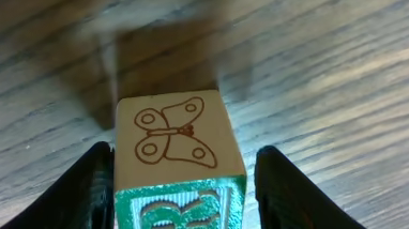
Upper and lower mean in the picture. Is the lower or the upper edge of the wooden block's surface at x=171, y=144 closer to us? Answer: lower
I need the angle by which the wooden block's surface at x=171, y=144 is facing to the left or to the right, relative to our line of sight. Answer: 0°
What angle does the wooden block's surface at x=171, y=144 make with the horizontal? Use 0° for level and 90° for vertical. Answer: 87°
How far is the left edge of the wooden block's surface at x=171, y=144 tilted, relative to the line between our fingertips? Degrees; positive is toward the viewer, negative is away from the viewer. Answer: 2
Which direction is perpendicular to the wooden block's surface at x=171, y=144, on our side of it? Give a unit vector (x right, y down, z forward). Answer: (0.06, -0.71, -0.71)
